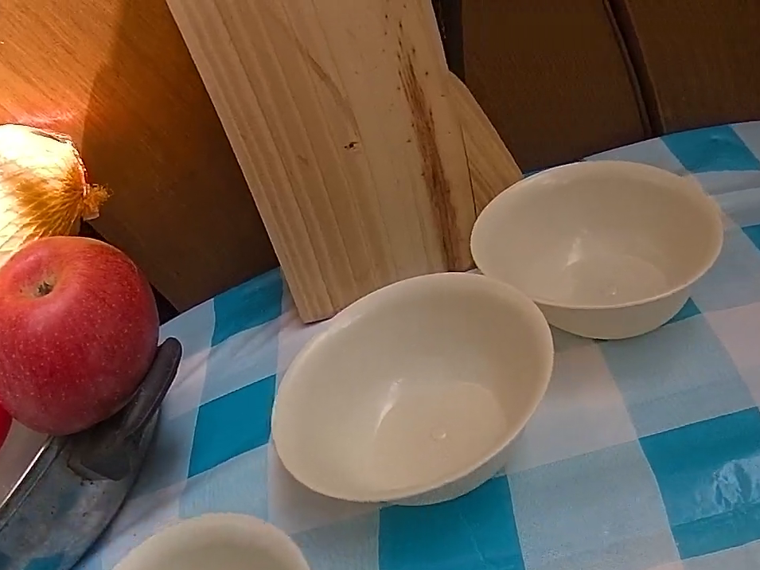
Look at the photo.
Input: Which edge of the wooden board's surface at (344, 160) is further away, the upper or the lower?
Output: the lower edge
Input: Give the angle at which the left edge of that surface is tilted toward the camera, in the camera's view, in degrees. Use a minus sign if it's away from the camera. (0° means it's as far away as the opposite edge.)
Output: 1
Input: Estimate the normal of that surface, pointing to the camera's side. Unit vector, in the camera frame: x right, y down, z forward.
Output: [0.06, 0.55, -0.83]
